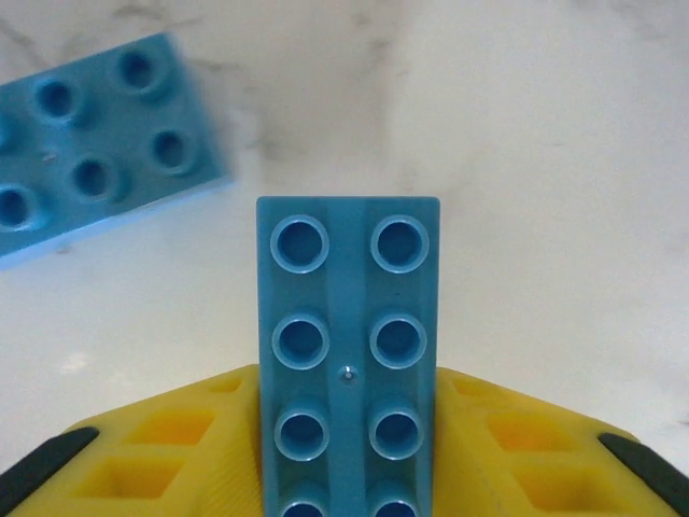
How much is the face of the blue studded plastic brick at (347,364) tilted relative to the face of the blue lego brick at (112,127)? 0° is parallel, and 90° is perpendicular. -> 6 degrees
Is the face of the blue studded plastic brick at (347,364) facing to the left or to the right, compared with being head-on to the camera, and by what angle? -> Right by 2 degrees
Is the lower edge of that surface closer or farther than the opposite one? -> Farther
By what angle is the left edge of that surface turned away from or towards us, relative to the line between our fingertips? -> Towards by 3 degrees
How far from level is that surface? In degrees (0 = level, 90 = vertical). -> 5 degrees
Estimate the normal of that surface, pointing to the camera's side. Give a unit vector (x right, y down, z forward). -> [0.03, 0.10, -0.99]
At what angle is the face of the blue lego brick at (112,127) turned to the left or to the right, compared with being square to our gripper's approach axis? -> Right by 9 degrees
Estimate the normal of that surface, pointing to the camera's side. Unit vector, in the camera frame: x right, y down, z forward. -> [0.13, 0.08, -0.99]
